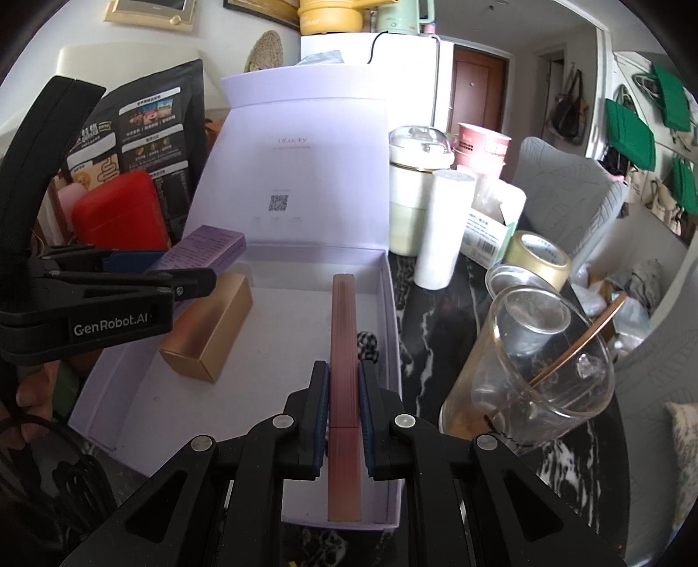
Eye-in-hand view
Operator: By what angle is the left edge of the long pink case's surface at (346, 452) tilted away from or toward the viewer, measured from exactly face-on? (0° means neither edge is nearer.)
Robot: toward by 1 deg
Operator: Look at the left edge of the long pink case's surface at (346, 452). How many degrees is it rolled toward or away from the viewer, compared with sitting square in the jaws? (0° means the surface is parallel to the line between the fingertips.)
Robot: 0 deg
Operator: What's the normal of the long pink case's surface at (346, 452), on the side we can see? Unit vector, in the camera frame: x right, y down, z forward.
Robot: [0.03, -0.68, -0.74]
